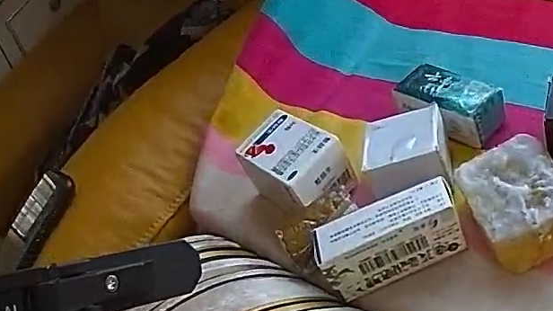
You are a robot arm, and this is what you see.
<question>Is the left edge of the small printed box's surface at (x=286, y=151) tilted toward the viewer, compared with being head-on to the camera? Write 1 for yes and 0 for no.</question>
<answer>0</answer>
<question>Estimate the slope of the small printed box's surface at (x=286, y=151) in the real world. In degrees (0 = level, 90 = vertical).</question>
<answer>1°</answer>
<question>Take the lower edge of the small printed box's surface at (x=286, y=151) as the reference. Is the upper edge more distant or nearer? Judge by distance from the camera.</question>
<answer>more distant</answer>
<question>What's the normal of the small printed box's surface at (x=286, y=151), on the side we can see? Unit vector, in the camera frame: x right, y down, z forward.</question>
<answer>[-0.44, -0.68, -0.59]</answer>
